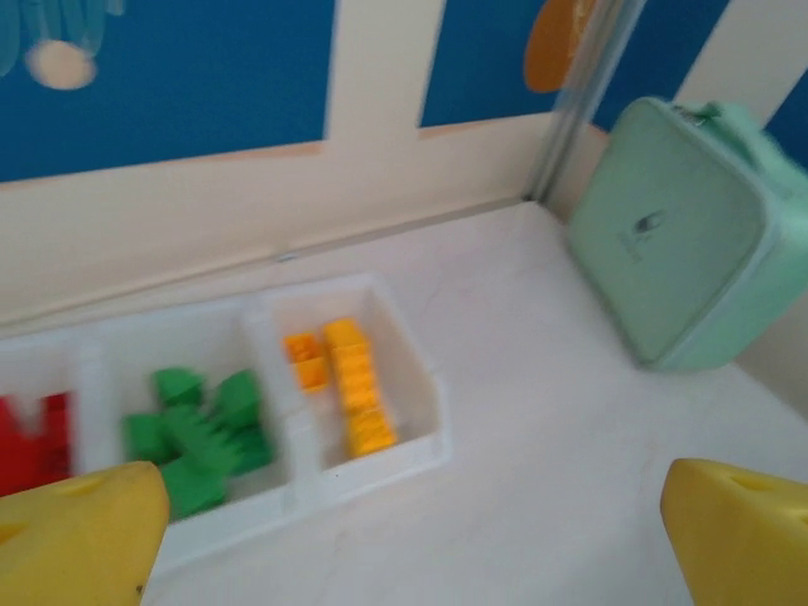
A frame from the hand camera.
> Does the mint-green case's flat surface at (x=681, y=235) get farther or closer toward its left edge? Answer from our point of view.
farther
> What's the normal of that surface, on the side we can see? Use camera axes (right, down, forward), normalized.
(-0.96, 0.01, -0.27)
